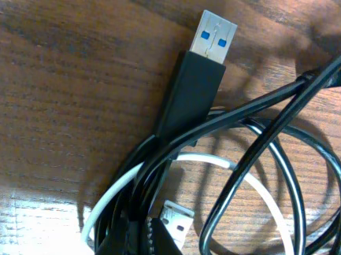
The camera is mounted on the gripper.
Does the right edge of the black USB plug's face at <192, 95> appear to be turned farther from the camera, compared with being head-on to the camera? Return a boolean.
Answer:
True
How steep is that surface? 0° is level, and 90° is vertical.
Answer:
6°
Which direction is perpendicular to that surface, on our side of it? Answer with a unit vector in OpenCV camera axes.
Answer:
x=0.31, y=0.24, z=-0.92
